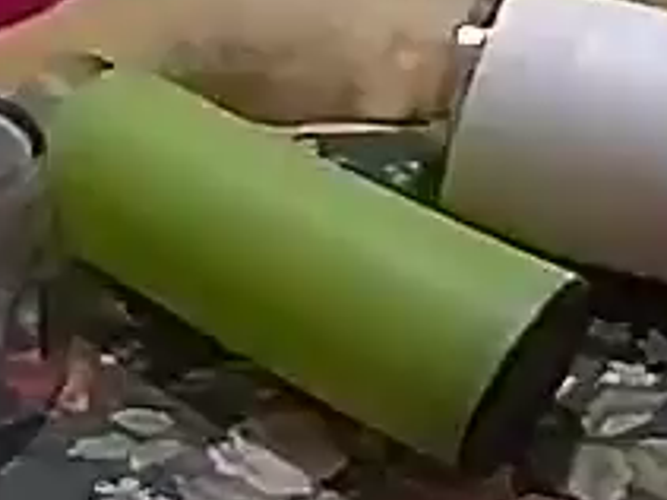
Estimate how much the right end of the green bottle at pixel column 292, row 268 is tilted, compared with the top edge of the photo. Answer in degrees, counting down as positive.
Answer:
29
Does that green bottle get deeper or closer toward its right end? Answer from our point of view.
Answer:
Closer.
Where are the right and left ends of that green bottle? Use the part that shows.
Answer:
column 546, row 401 and column 43, row 123
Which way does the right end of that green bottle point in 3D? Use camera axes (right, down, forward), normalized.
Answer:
x=0.80, y=0.47, z=-0.37
